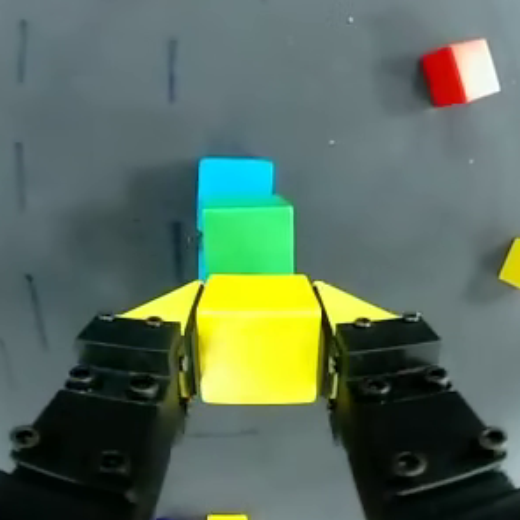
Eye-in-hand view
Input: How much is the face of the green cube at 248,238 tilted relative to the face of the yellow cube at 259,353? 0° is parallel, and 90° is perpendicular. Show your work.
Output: Normal (right, down, forward): (0.13, 0.28, -0.95)
Other normal: (0.01, 0.23, -0.97)
Result: 8°.
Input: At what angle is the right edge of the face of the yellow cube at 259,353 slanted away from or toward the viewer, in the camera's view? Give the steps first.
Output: Normal (right, down, forward): (0.01, 0.23, -0.97)
Result: 0°.
